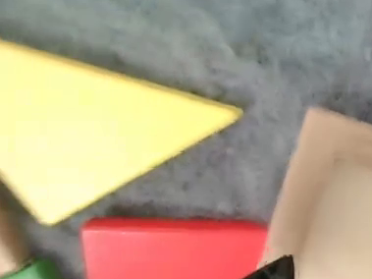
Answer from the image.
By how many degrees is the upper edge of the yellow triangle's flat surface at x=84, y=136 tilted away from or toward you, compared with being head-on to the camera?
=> toward me by 11 degrees
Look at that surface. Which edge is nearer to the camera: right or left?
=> the right edge
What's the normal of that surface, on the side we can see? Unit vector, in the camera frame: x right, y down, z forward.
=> (-0.26, 0.17, -0.95)
